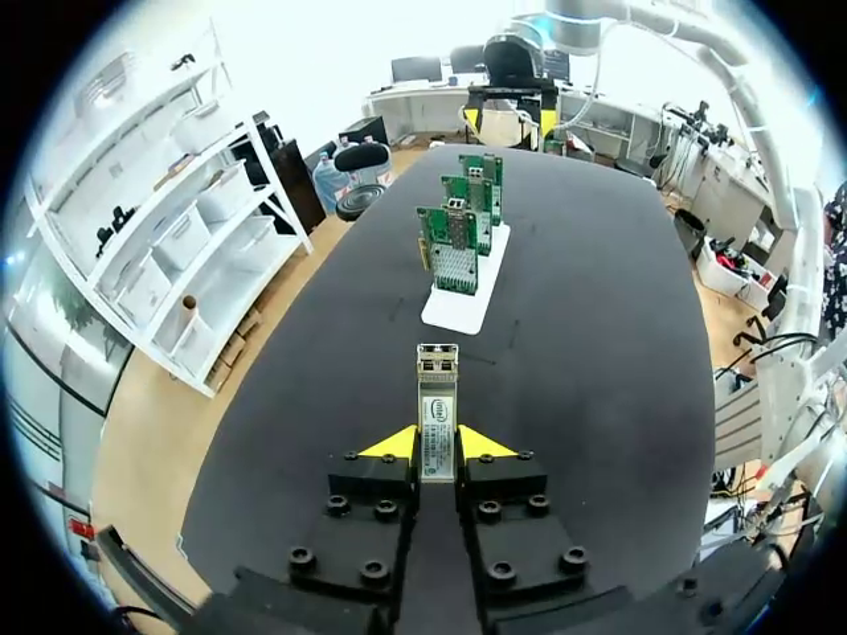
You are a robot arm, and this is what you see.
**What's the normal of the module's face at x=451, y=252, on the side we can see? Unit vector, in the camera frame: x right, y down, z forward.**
[-0.32, 0.74, -0.59]

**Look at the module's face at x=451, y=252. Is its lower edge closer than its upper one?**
No.

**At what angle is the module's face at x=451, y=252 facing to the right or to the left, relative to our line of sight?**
To the left by 18°.

